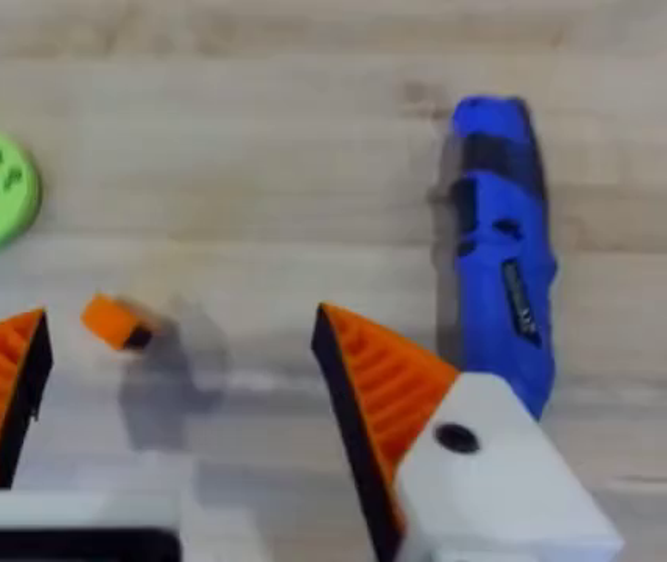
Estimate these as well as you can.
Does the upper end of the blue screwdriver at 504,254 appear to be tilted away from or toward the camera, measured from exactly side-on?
away

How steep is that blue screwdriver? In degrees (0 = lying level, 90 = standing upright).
4°

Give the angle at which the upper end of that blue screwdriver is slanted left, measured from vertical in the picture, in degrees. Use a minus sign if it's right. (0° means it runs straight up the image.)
4

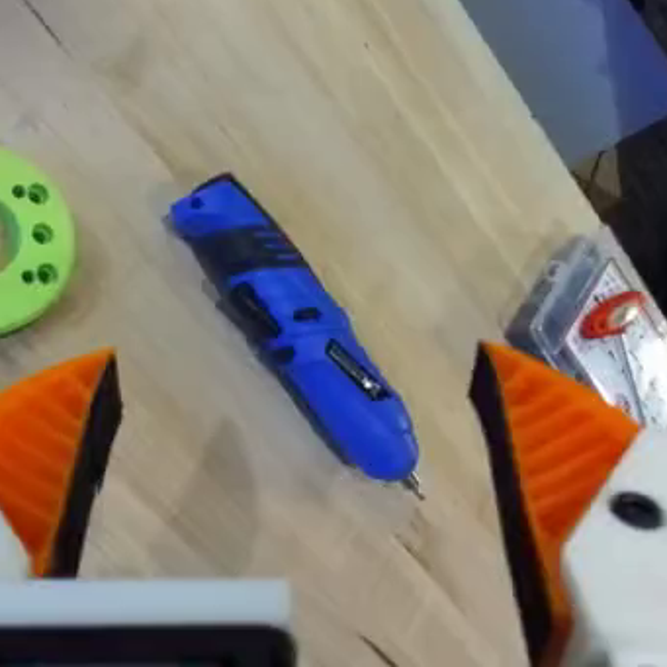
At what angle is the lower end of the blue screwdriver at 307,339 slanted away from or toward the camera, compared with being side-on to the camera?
away by 15°

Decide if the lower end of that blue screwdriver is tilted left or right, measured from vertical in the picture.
right

